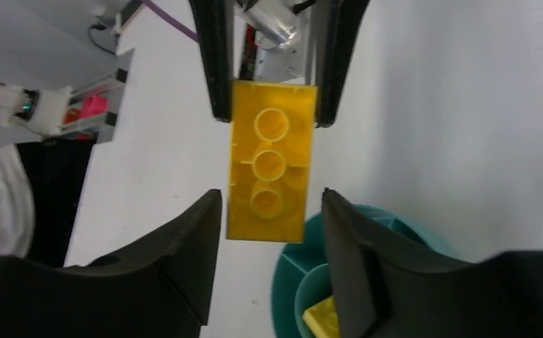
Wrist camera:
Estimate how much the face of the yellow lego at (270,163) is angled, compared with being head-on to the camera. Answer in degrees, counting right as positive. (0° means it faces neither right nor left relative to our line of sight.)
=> 0
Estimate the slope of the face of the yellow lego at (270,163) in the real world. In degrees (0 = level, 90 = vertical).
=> 48 degrees
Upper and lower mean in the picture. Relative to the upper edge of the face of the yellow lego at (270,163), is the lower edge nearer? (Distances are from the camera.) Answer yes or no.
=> no
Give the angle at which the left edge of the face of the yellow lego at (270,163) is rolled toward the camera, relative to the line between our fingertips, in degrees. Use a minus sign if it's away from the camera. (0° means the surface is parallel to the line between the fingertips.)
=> 1
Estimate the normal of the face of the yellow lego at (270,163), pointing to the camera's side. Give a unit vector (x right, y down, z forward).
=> (0.01, 0.28, -0.96)
